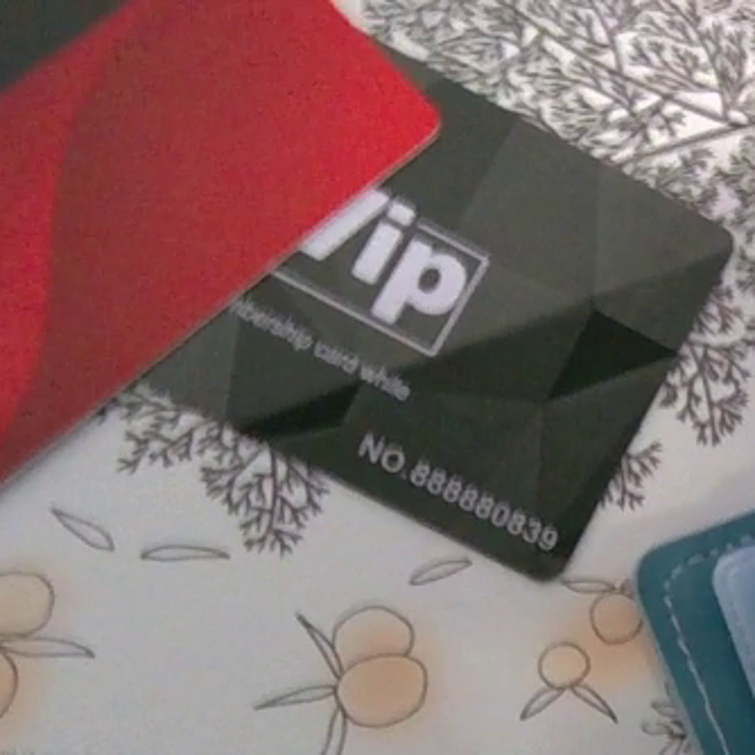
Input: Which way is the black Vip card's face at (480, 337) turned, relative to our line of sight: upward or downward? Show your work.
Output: Normal (right, down, forward): (-0.23, -0.23, -0.94)
Result: upward
